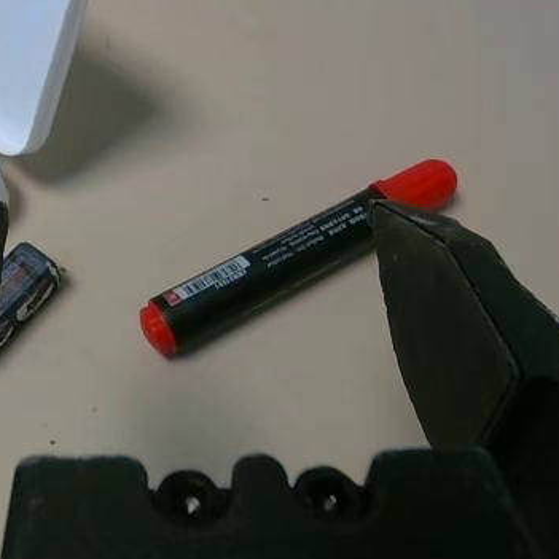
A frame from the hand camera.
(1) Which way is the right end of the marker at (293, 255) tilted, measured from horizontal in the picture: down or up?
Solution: Up
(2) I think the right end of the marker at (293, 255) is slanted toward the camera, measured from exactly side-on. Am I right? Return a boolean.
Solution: False
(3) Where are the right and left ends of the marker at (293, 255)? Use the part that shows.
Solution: (449, 162) and (147, 340)
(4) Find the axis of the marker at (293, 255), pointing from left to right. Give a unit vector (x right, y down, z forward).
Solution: [0.80, -0.49, 0.35]
